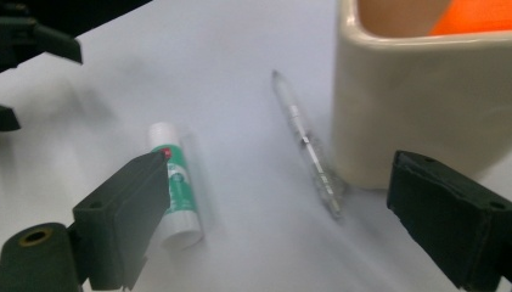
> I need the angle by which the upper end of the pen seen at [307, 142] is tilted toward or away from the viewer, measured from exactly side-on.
35° away
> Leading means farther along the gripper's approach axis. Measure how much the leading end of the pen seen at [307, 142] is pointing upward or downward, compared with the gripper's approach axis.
36° up
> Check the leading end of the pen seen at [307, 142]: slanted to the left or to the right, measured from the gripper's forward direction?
left
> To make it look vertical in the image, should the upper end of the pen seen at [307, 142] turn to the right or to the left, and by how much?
turn it 25° right
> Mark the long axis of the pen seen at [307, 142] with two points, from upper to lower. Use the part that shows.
[273, 71] and [342, 217]
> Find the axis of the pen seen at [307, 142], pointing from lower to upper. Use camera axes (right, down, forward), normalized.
[-0.25, -0.78, 0.57]
